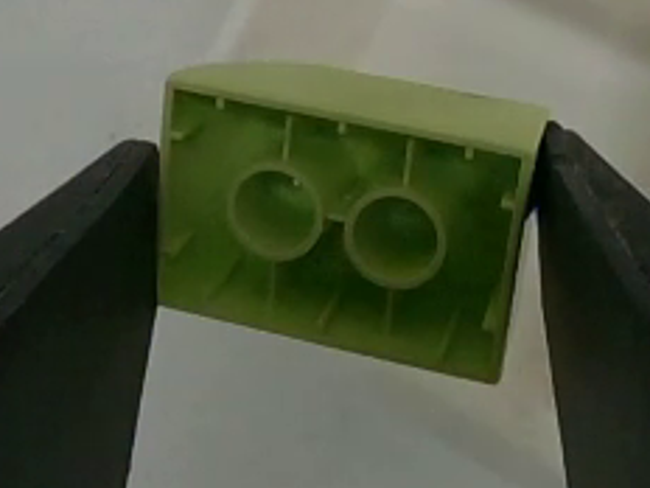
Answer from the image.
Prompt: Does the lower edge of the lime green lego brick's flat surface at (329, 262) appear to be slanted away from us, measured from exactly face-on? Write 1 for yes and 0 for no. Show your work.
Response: Normal (right, down, forward): x=-0.24, y=0.33, z=-0.91
Result: 1

